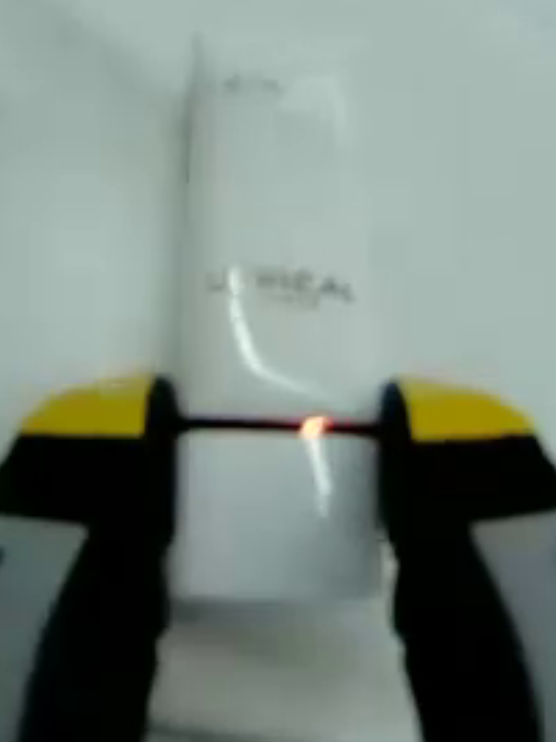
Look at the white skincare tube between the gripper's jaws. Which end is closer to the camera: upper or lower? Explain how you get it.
Ends: upper <273, 50>; lower <270, 603>
Axis, lower to upper (right, down, forward): x=0.00, y=-0.91, z=0.41
Result: The lower end.

